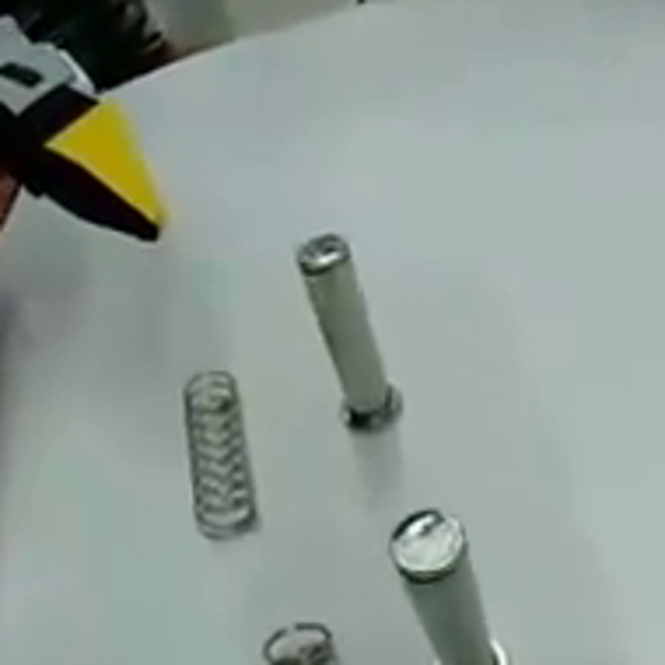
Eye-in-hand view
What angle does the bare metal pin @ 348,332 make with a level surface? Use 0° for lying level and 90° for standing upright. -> 88 deg
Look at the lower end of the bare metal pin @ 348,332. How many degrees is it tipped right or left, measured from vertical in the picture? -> right by 18 deg
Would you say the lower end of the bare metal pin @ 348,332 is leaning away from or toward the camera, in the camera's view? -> away from the camera
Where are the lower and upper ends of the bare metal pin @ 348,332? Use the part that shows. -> 379,428 and 318,236
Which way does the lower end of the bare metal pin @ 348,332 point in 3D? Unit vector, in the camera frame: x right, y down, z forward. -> x=0.26, y=0.72, z=0.65
